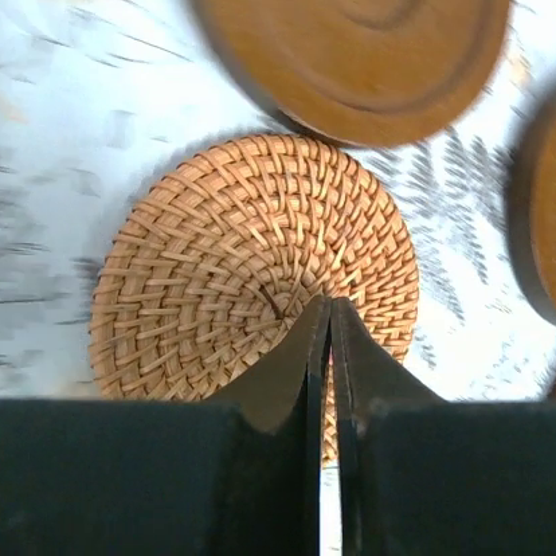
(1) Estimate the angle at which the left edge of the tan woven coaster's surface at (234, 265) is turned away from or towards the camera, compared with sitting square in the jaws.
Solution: towards the camera by 27°
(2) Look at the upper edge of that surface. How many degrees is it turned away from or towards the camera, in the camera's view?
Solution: towards the camera by 7°
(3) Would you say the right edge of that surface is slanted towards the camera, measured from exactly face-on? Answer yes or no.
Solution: no
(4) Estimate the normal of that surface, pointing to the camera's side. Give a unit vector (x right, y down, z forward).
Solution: [0.35, 0.14, -0.92]
